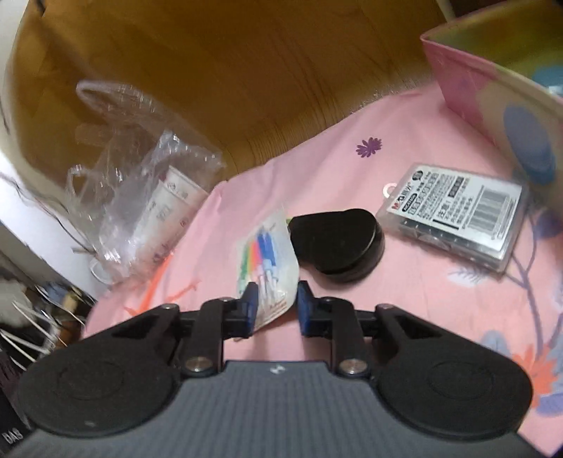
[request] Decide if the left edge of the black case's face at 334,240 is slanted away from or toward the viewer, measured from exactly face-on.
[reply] away from the viewer
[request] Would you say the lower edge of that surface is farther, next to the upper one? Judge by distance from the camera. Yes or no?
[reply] no
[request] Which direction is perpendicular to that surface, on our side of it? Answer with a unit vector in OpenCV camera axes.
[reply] [-0.63, -0.58, -0.52]
